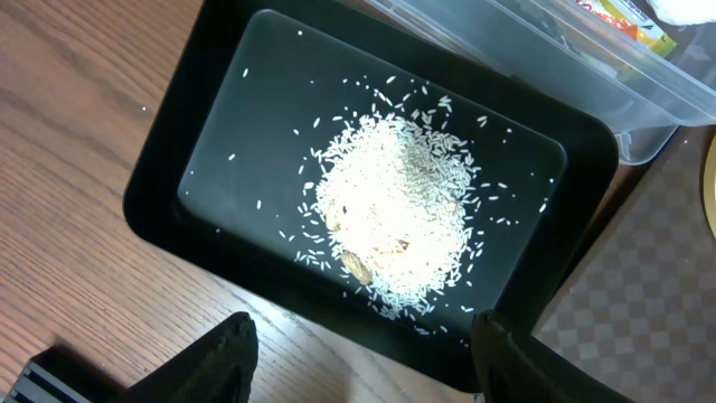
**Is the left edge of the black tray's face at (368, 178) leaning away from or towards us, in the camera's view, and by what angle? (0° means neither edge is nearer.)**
Away from us by 2°

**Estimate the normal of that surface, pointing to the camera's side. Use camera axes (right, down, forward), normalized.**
(-0.06, 0.05, -1.00)

